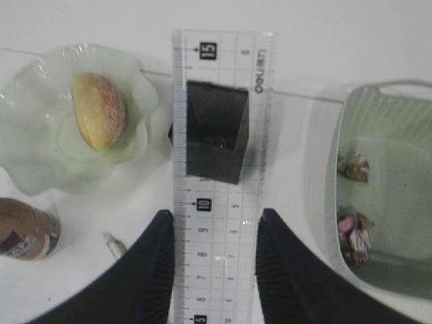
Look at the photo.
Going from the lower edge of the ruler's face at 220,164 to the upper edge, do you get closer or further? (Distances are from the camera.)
Closer.
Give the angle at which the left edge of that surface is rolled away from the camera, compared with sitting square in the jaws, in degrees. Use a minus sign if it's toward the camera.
3
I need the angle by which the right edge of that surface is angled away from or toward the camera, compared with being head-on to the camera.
1° toward.
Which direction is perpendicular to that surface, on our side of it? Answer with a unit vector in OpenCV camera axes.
x=-0.02, y=0.43, z=-0.90
